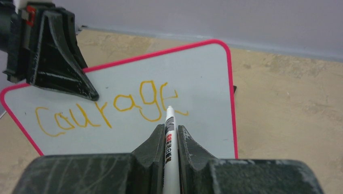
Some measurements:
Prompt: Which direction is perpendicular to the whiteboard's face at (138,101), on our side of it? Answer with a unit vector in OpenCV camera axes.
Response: x=0.01, y=0.40, z=-0.91

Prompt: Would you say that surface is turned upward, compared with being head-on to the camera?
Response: No

